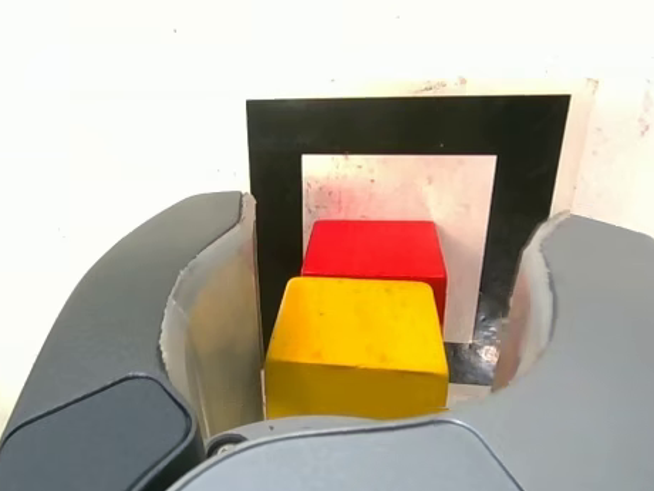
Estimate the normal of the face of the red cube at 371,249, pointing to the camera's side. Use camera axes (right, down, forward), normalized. [-0.01, -0.90, -0.43]
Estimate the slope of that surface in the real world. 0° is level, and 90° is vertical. 89 degrees
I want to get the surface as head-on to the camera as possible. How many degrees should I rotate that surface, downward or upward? Turn it 64 degrees down
